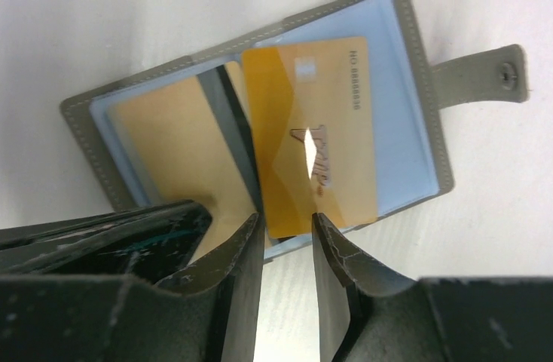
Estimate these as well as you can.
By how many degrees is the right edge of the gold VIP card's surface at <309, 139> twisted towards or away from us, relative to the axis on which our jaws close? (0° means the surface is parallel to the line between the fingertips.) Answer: 7° away from us
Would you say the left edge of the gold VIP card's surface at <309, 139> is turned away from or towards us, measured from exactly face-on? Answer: towards us
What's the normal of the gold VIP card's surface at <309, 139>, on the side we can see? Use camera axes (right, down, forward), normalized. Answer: (0.08, 0.24, -0.97)
